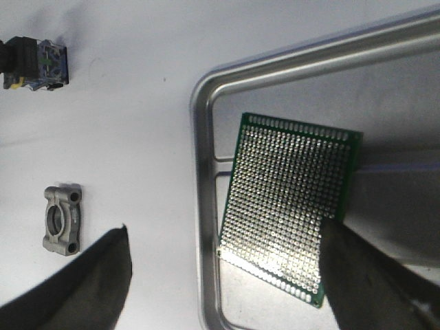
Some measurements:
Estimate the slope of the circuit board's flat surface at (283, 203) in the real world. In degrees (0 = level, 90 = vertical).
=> 2°.
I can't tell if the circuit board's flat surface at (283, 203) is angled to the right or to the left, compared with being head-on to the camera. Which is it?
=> To the left.
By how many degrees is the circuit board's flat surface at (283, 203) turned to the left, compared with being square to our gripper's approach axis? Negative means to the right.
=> 41
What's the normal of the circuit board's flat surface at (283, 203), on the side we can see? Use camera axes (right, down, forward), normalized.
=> x=-0.63, y=0.02, z=-0.77
